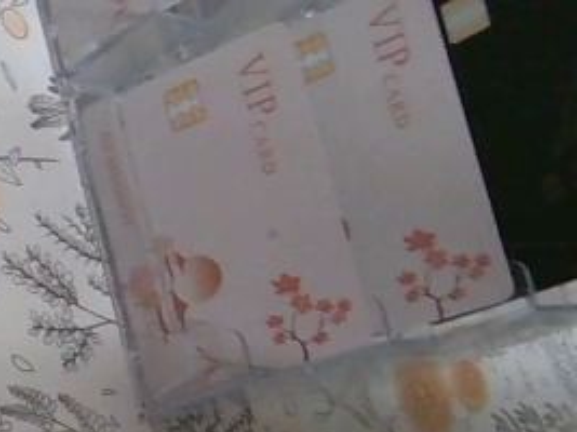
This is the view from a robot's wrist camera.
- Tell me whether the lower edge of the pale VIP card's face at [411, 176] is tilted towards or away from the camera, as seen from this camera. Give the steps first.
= Normal (right, down, forward): (0.14, -0.35, -0.93)
Result: towards the camera
